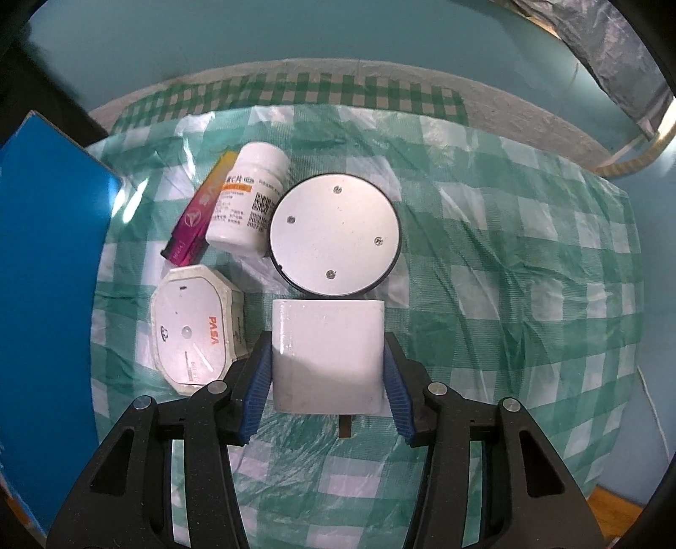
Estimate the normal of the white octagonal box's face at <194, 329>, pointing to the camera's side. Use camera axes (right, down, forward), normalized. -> [0.01, -0.17, -0.99]
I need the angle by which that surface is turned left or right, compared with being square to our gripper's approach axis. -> 2° left
